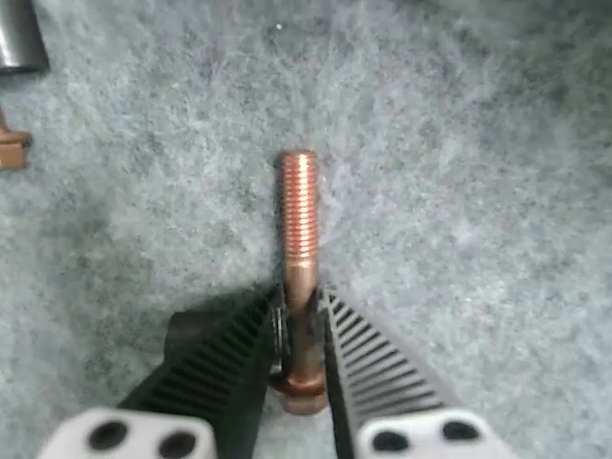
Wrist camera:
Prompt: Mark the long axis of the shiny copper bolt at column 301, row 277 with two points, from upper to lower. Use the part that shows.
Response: column 297, row 150 and column 305, row 414

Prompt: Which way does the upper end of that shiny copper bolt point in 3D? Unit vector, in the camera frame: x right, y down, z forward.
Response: (-0.03, -0.97, -0.23)

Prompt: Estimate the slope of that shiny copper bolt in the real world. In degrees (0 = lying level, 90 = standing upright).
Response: 6°

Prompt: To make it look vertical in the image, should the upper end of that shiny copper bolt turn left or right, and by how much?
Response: Turn it 2° right

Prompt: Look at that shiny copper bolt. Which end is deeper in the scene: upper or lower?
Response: Lower

